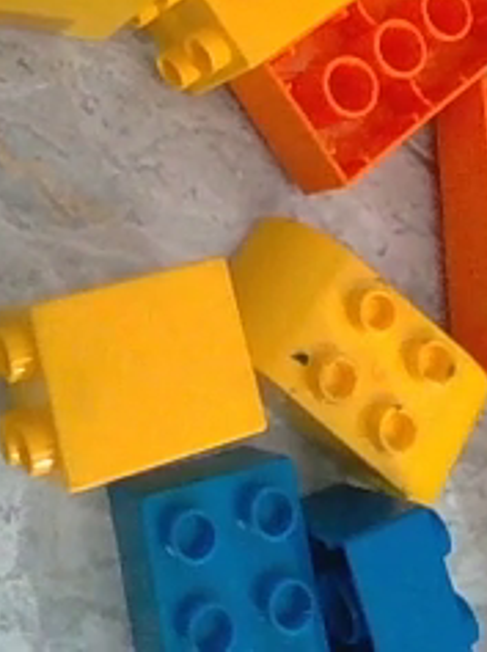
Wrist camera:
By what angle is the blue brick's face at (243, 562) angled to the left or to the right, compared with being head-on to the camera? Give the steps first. Normal (right, down, forward): [0.40, -0.05, -0.92]
Result: Right by 23°
